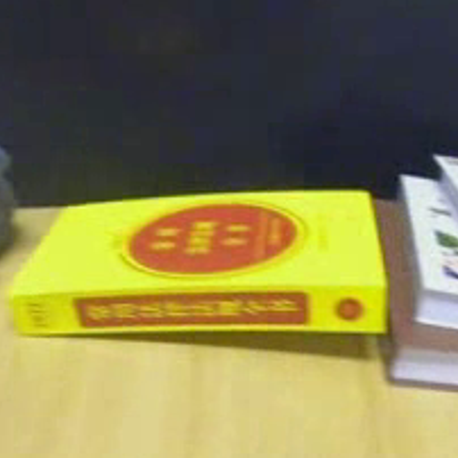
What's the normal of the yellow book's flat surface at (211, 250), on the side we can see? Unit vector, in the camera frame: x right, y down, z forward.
(-0.12, -0.90, -0.43)

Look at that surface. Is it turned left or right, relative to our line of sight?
Left.

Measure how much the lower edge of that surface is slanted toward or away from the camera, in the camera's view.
Toward the camera by 63 deg.

